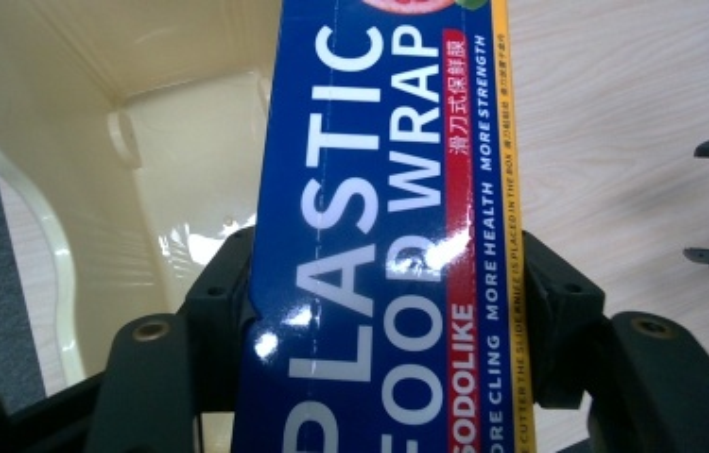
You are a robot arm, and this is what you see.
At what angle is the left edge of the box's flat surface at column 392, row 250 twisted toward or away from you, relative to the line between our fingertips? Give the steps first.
Normal (right, down, forward): (0.05, -0.27, -0.96)
Line between the fingertips: (1.00, 0.00, 0.04)
Result: 1 deg toward
